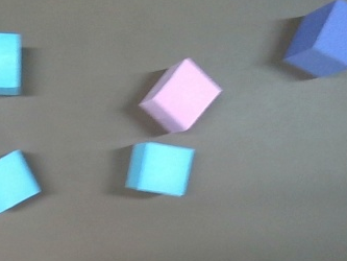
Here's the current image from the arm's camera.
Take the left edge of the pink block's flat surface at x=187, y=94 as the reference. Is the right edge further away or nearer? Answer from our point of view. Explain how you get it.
Normal (right, down, forward): x=0.33, y=-0.05, z=-0.94
Result: further away
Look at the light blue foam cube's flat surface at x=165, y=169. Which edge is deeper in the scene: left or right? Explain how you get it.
Normal (right, down, forward): x=0.33, y=-0.06, z=-0.94
Result: the right edge
